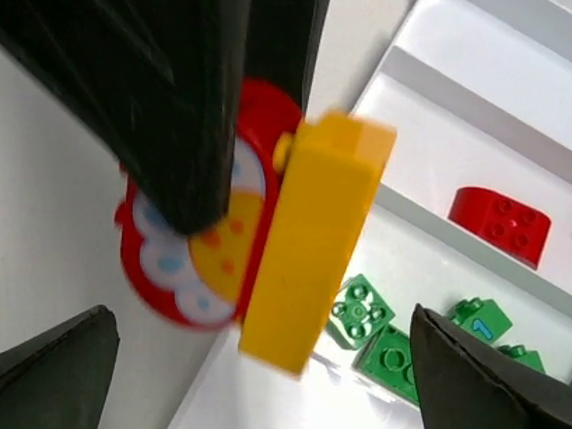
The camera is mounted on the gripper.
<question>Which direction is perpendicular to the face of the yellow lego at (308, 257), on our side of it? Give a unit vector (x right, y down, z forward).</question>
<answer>(-0.23, 0.34, -0.91)</answer>
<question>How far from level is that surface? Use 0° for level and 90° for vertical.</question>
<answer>39°</answer>
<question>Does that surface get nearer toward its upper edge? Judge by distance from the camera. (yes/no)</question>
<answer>yes</answer>
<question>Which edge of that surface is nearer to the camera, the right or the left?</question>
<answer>the right edge</answer>
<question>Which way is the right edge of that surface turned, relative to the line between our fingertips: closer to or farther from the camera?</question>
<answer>closer to the camera</answer>
